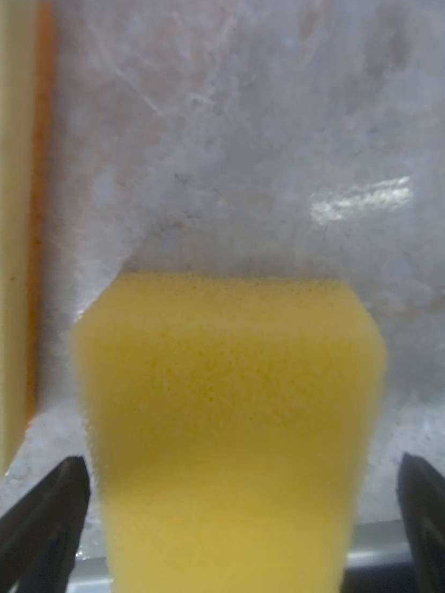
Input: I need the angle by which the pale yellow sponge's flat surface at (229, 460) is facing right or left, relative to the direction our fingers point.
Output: 2° left
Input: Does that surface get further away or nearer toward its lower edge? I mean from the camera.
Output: further away
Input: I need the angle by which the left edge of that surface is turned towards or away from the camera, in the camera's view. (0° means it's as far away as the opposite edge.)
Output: 5° away from the camera
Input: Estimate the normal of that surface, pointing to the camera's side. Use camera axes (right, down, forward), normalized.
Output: [-0.08, 0.44, -0.89]
